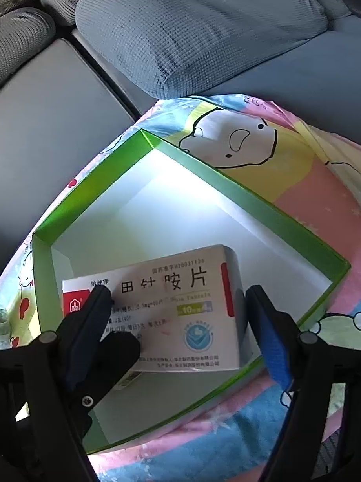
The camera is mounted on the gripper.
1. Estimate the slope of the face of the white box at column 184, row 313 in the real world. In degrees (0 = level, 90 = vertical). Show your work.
Normal (right, down, forward): x=-0.40, y=-0.22, z=-0.89
Up: x=-0.37, y=-0.50, z=-0.78
Result: 17 deg
